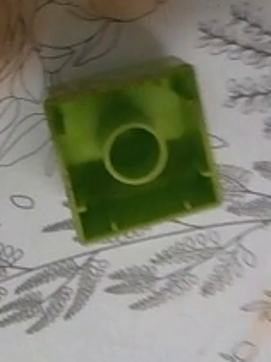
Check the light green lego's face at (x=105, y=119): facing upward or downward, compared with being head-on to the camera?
Downward

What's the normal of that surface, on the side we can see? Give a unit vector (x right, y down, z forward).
[0.16, 0.35, -0.92]

